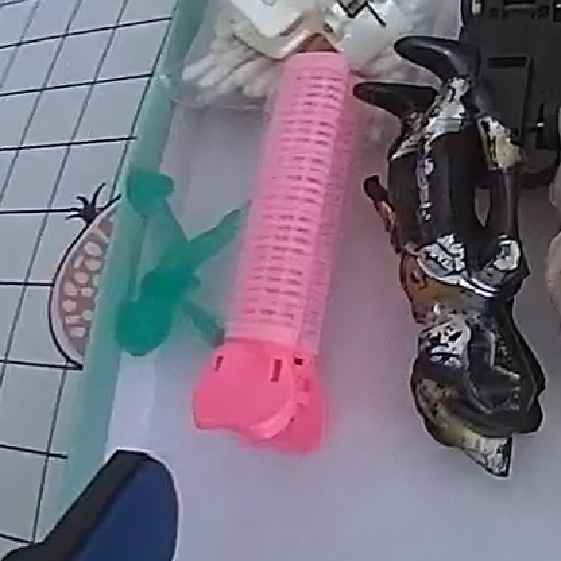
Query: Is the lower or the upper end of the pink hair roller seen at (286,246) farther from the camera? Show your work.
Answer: Ends: lower (256,446); upper (325,48)
Axis, upper to lower (right, down, forward): x=-0.16, y=0.95, z=-0.25
Result: Upper
